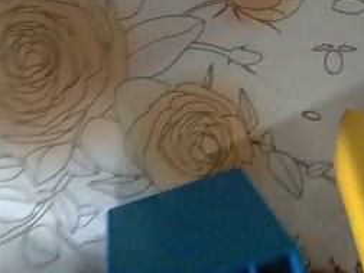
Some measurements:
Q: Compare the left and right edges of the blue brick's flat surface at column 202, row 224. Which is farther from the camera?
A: The left edge.
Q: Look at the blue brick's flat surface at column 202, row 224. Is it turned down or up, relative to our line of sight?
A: Up.
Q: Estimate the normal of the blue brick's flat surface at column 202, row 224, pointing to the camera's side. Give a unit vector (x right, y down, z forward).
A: (-0.29, -0.92, -0.27)
